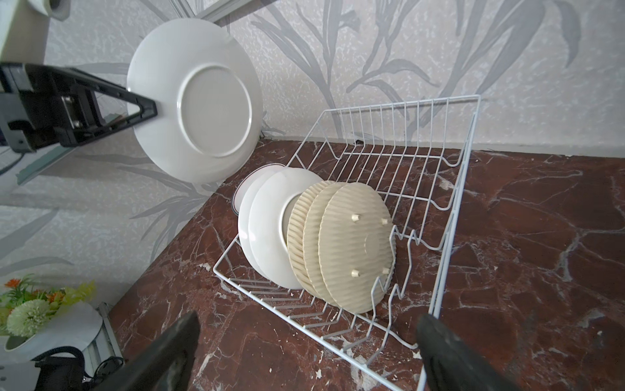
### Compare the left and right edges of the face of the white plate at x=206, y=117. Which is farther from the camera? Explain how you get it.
Normal (right, down, forward): (0.70, 0.33, -0.63)
Result: right

